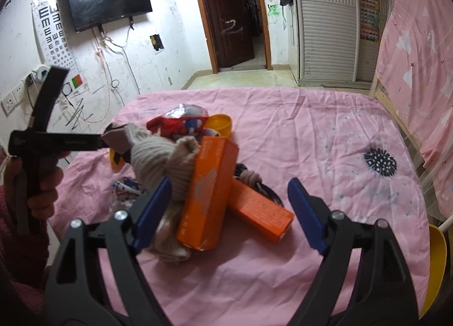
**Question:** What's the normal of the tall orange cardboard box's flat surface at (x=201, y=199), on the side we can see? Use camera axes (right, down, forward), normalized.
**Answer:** (-0.43, -0.29, -0.85)

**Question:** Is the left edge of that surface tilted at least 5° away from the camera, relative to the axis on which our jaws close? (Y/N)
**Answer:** Y

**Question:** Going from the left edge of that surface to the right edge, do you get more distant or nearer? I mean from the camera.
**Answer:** nearer

